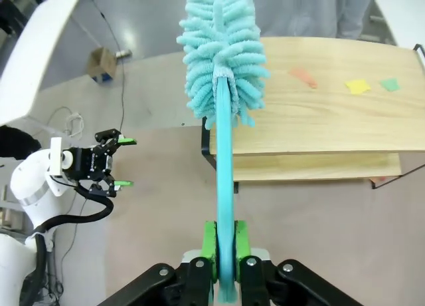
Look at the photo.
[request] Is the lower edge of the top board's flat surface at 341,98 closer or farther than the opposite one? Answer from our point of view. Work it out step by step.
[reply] Normal (right, down, forward): [-0.19, -0.31, -0.93]
Result: closer
